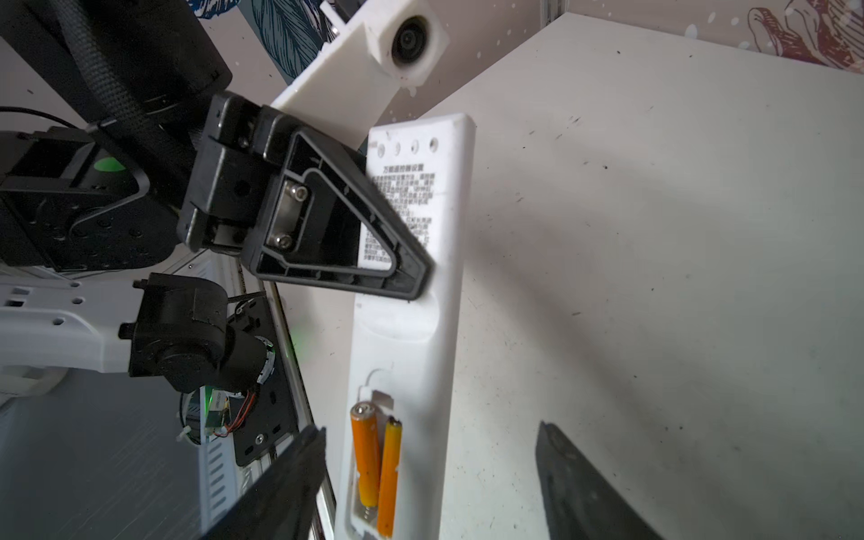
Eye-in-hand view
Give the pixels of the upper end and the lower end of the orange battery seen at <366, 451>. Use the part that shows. <363, 401> and <371, 507>
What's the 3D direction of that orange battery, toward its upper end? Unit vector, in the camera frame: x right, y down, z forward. x=-0.05, y=-0.99, z=-0.14
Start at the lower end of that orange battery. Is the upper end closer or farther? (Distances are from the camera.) Closer.
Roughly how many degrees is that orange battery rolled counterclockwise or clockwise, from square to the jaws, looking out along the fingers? Counterclockwise by 3°.
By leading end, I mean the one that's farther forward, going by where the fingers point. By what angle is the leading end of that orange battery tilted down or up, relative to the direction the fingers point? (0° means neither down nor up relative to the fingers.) Up by 70°.
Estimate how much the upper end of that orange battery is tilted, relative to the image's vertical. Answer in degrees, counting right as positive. -4
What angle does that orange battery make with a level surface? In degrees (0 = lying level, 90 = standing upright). 39°.
